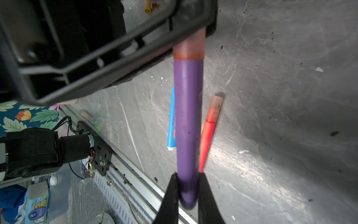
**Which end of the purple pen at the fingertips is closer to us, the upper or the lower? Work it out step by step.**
Ends: lower (x=187, y=209); upper (x=189, y=28)
Axis, upper to lower (right, down, forward): [0.01, 0.95, 0.31]
Result: Upper.

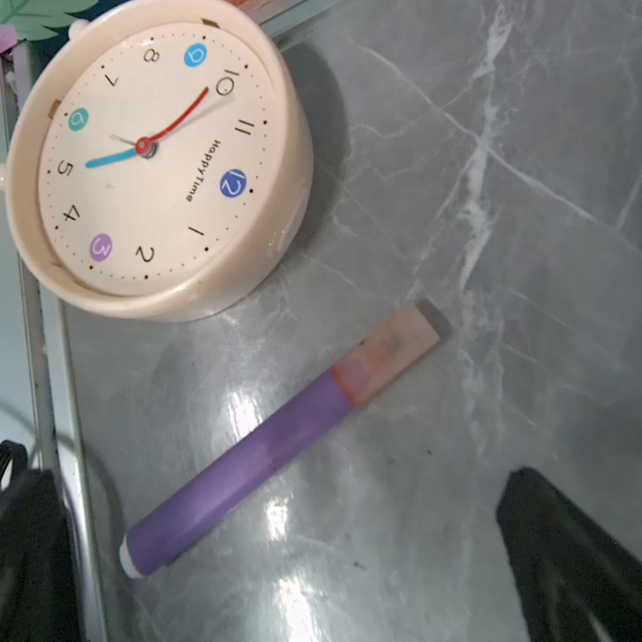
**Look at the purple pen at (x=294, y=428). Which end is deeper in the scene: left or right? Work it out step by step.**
Ends: right (x=439, y=309); left (x=123, y=568)
Axis, left to right (right, down, forward): [0.79, -0.61, -0.08]
Result: Left.

